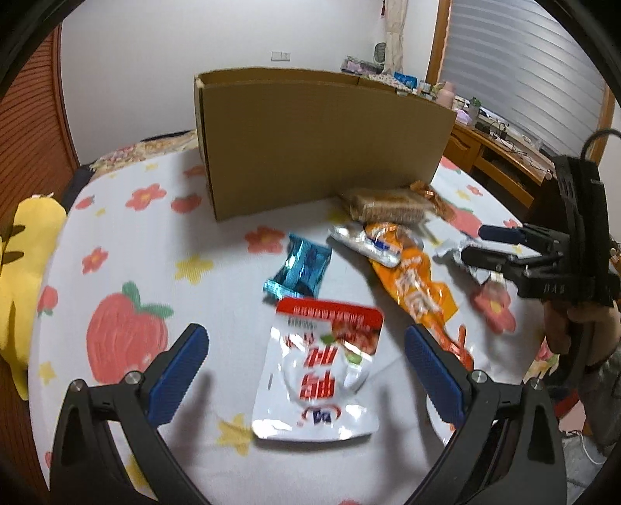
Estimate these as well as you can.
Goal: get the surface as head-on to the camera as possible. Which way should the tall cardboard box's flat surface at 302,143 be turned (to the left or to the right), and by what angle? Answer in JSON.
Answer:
{"turn": "left", "degrees": 26}
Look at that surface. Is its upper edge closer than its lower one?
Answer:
yes
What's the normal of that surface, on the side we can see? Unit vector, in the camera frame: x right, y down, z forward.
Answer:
[0.43, 0.72, -0.55]
